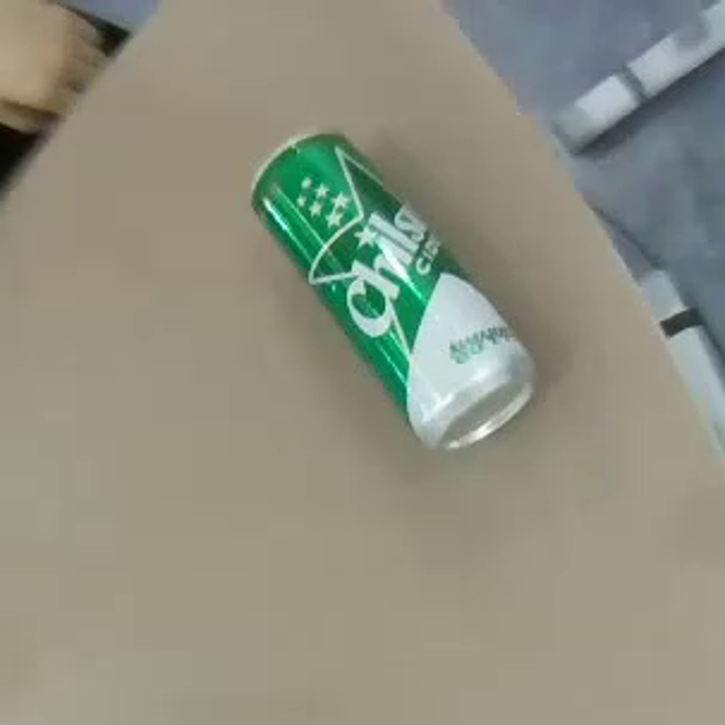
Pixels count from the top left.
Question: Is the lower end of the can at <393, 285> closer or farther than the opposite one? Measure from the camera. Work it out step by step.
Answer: Ends: lower <495, 430>; upper <283, 146>
Axis, upper to lower (right, down, forward): x=0.51, y=0.76, z=-0.40
Result: closer

